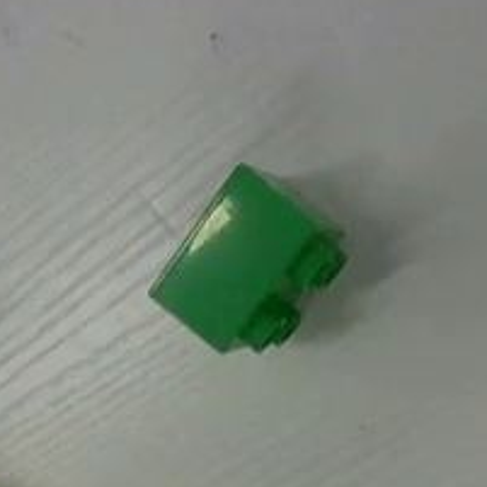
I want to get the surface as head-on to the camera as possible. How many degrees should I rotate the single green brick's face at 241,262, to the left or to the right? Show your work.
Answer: Normal (right, down, forward): x=-0.21, y=-0.01, z=-0.98
Result: turn it right by 12 degrees
